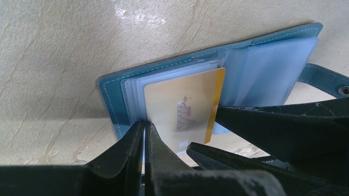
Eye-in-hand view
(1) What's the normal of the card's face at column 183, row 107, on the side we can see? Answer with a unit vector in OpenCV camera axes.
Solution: [0.35, 0.64, -0.69]
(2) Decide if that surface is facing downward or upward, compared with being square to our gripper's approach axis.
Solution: Upward.
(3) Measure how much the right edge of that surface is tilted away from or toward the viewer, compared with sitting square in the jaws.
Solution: 16 degrees away from the viewer.
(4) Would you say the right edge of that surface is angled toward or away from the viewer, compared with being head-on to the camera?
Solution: Away from the viewer.
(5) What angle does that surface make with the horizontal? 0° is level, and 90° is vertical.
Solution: 5 degrees.
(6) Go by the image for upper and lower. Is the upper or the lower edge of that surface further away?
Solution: The lower edge.
